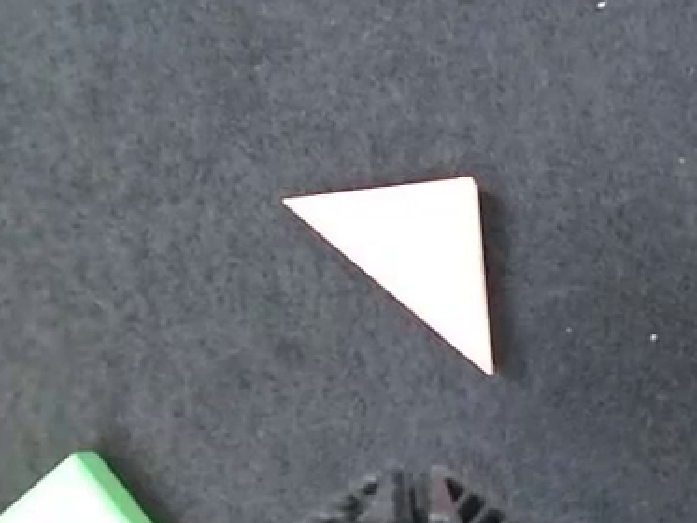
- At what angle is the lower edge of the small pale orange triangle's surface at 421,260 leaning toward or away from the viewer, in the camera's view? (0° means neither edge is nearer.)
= 8 degrees toward
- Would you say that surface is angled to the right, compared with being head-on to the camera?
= no
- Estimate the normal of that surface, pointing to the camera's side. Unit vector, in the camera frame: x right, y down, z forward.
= x=-0.24, y=-0.14, z=-0.96
